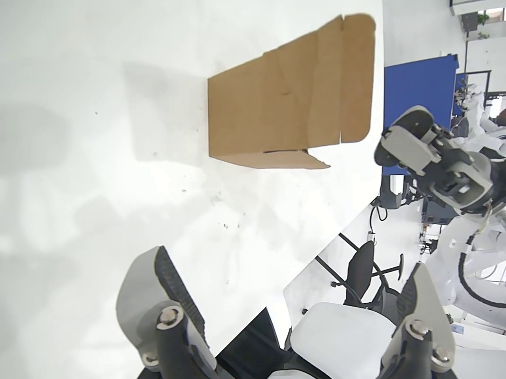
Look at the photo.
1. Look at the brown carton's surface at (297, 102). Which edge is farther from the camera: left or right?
left
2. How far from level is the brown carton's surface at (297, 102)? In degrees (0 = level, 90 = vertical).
89°
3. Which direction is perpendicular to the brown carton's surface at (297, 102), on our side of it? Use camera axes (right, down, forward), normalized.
(-0.70, -0.02, -0.72)
